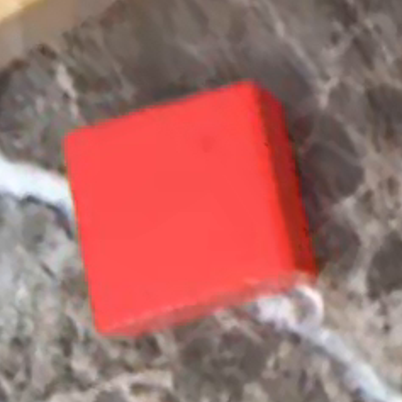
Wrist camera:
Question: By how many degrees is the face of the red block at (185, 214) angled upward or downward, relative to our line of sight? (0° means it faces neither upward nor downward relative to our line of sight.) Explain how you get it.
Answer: Normal (right, down, forward): (-0.35, -0.18, -0.92)
Result: Upward by 11 degrees

